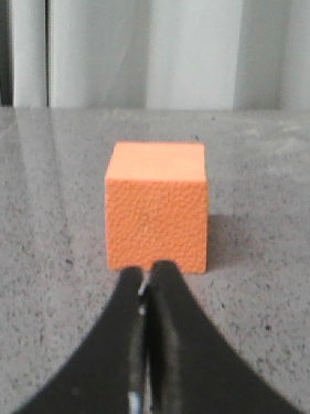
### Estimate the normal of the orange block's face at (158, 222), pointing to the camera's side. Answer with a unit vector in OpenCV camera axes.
x=-0.06, y=0.44, z=-0.90

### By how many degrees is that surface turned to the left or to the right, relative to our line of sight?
4 degrees to the left

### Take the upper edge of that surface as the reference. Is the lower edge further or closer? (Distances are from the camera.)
further

